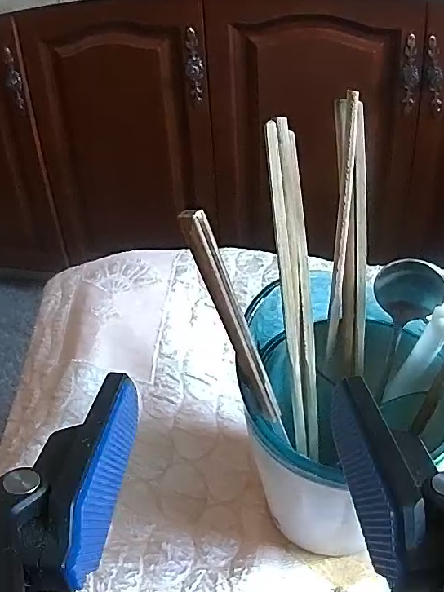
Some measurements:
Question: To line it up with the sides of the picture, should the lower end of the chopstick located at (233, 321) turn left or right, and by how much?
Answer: Turn it left by 23 degrees

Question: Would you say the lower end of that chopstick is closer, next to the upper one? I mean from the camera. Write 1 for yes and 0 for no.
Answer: 0

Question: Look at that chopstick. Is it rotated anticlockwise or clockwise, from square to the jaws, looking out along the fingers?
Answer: Anticlockwise

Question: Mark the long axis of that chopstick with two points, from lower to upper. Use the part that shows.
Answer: (279, 432) and (187, 210)

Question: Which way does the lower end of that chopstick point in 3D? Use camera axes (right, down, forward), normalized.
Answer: x=0.34, y=0.81, z=0.47

